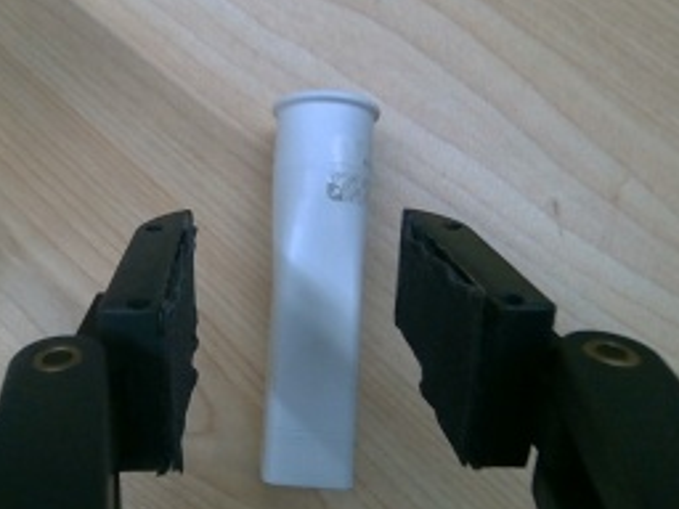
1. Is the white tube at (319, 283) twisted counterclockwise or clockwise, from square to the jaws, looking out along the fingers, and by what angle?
6 degrees CW
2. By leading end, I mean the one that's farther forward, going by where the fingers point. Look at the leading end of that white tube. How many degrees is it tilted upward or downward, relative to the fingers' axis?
65 degrees up
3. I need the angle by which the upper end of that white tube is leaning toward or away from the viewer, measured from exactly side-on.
1 degree away
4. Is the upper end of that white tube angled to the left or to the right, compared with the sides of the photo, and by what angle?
4 degrees right
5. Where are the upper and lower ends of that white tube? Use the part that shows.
(333, 92) and (303, 487)
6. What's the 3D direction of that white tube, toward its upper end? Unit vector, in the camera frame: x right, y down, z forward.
(0.08, -0.99, 0.07)
